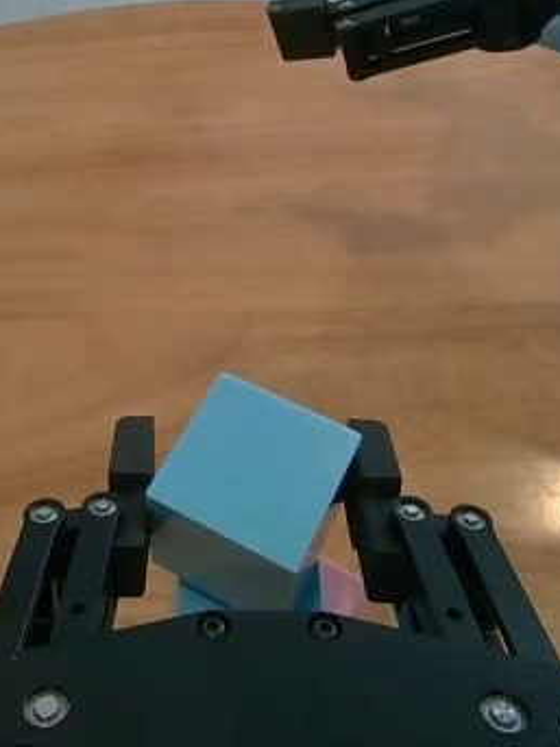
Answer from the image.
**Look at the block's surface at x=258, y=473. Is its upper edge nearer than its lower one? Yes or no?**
No.

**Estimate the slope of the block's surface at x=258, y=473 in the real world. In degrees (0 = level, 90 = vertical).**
8°.

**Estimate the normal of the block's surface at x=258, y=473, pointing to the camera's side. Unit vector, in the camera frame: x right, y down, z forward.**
[0.10, -0.59, -0.80]

